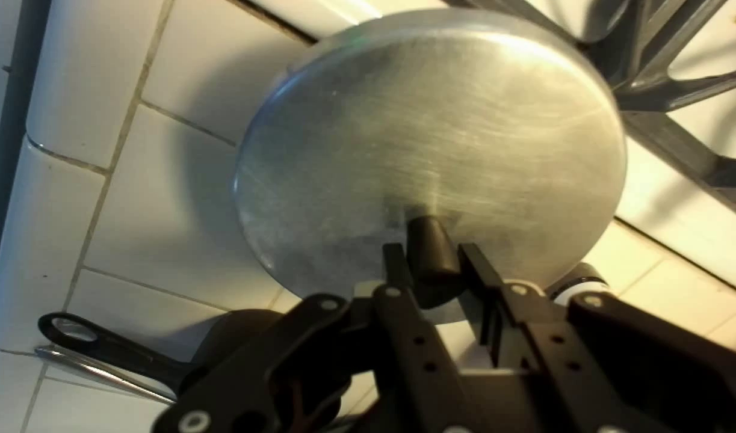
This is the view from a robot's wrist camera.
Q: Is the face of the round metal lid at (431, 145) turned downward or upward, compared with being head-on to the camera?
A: Downward
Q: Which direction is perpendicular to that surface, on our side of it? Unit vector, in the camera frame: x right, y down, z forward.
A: [0.02, 0.65, -0.76]
